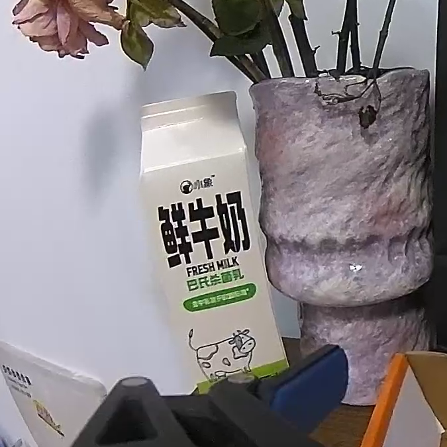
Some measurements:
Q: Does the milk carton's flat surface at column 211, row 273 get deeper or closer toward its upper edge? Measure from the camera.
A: Closer.
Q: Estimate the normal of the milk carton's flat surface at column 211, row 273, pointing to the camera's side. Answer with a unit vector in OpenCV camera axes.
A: x=0.05, y=0.24, z=-0.97
